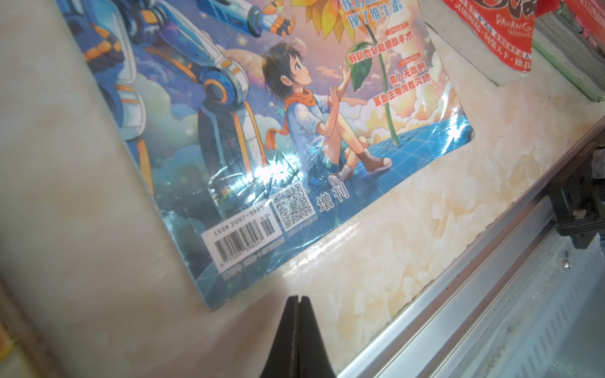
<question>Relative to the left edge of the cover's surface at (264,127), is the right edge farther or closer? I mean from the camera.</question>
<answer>farther</answer>
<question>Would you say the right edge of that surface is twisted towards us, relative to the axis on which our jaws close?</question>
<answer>nope</answer>
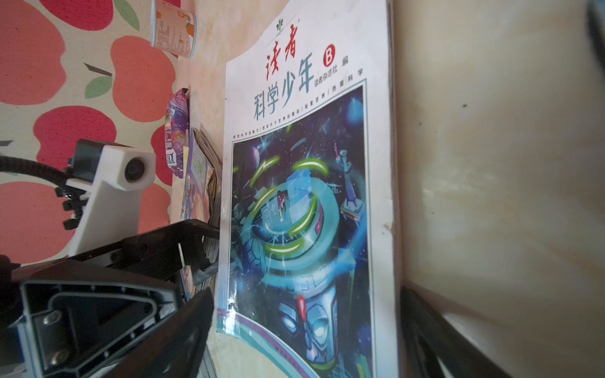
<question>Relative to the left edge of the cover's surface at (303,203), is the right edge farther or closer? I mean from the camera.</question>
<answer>closer</answer>
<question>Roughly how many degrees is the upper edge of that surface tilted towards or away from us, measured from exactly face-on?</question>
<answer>0°</answer>
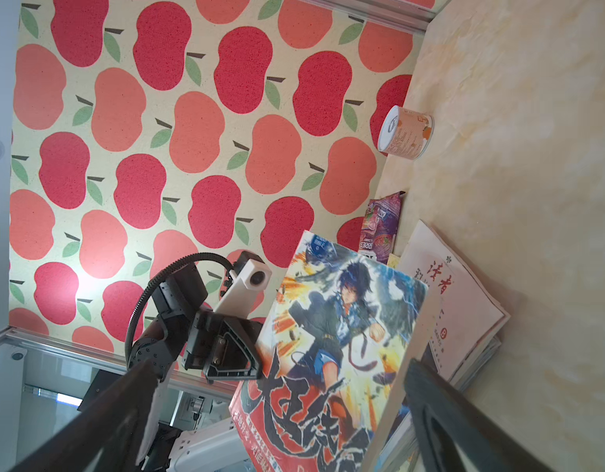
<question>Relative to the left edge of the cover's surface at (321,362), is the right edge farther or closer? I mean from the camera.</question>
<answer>closer</answer>
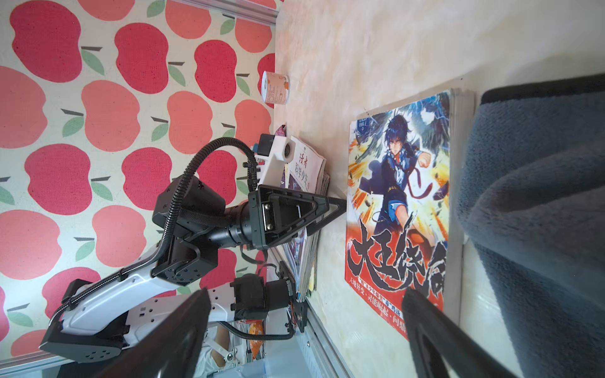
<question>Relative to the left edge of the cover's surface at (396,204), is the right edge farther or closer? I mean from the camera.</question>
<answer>closer</answer>
